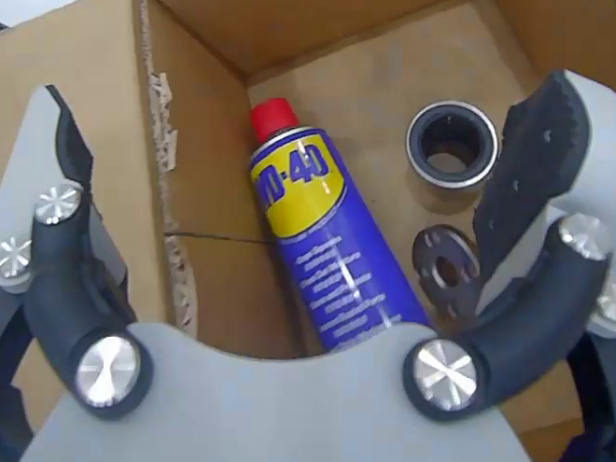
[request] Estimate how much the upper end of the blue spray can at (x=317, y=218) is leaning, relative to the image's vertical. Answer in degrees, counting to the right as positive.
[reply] -26
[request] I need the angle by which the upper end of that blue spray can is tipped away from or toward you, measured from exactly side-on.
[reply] 13° away from me.
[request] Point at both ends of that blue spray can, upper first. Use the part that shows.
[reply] (x=262, y=102) and (x=381, y=351)
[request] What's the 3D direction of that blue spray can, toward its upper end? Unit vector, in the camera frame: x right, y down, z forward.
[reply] [-0.43, -0.88, 0.20]
